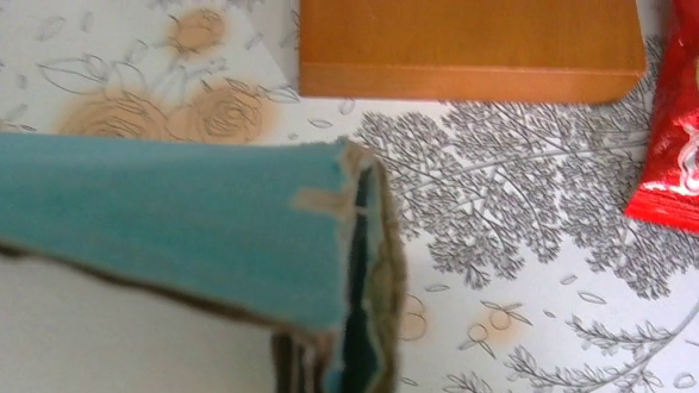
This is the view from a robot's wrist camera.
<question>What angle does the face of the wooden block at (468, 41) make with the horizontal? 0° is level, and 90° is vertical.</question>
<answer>0 degrees</answer>
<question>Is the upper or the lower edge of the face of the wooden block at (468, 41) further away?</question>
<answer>the upper edge</answer>
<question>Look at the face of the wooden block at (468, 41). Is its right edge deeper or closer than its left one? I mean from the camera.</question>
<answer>deeper</answer>
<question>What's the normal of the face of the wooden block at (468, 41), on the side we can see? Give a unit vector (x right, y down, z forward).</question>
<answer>x=0.08, y=-0.40, z=-0.91</answer>
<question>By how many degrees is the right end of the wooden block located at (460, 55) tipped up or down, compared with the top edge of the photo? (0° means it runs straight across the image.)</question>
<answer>0 degrees</answer>
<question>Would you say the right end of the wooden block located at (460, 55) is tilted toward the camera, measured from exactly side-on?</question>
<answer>no</answer>
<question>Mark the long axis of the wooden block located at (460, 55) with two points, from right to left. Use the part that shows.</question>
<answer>(649, 57) and (300, 54)</answer>
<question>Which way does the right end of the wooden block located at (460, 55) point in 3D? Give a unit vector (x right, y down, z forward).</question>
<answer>x=1.00, y=0.00, z=0.08</answer>
